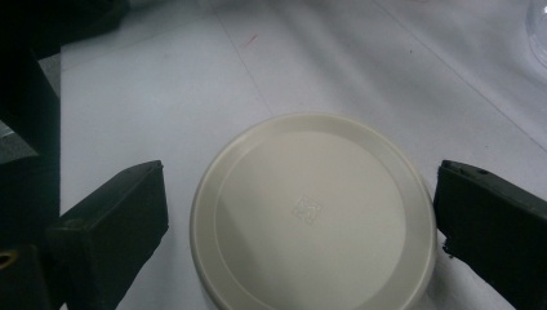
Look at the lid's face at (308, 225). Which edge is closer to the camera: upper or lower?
the lower edge
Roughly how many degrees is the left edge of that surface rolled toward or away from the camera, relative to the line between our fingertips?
away from the camera by 6°
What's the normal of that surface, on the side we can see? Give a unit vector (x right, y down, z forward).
x=-0.10, y=-0.50, z=-0.86
